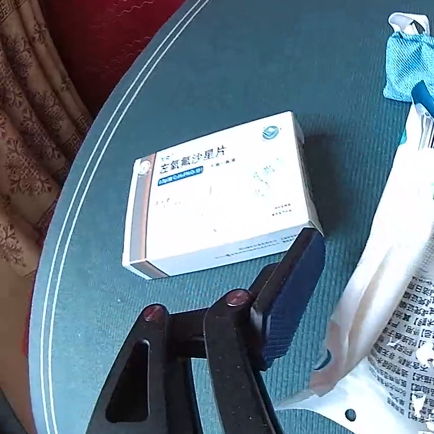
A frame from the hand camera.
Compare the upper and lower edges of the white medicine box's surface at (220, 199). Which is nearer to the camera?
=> lower
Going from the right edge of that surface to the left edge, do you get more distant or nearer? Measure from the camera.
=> more distant
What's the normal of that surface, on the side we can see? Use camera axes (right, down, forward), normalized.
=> [-0.46, -0.44, -0.77]
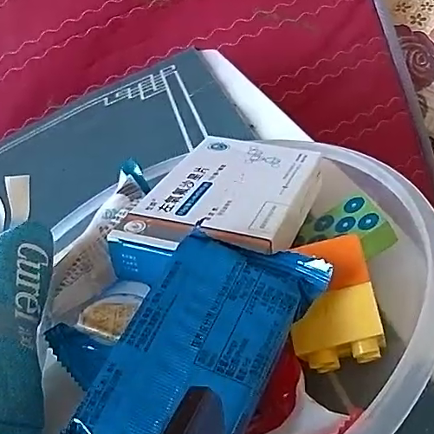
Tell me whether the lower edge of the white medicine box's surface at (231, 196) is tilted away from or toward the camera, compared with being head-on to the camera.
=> toward
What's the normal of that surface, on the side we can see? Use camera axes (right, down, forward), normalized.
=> [-0.06, -0.85, -0.52]
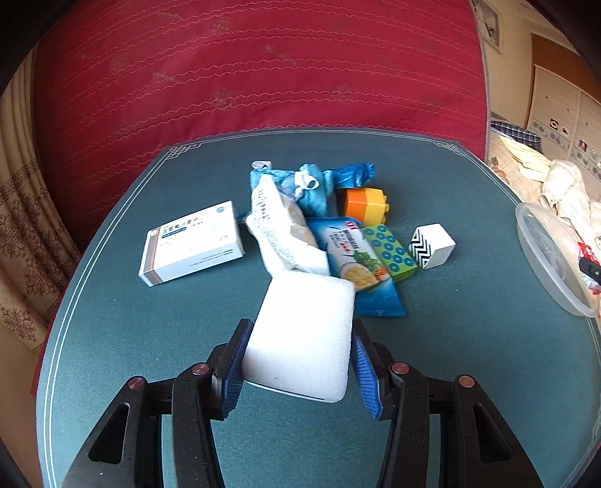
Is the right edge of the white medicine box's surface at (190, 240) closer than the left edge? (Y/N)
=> Y
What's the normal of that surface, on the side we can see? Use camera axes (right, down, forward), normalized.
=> [-0.09, -0.66, -0.75]
